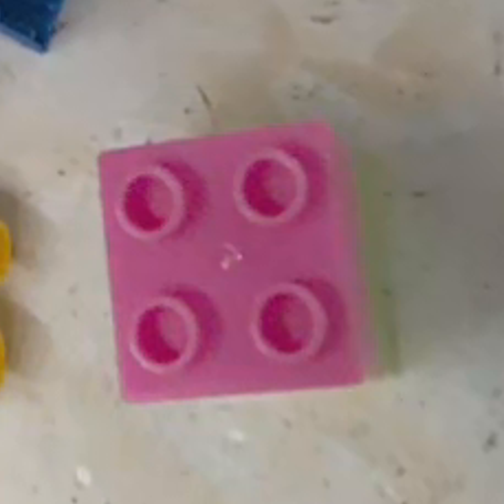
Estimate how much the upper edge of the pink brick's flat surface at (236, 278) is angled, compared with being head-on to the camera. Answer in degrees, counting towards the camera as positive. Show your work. Normal (right, down, forward): (-0.25, -0.01, -0.97)
Result: 0
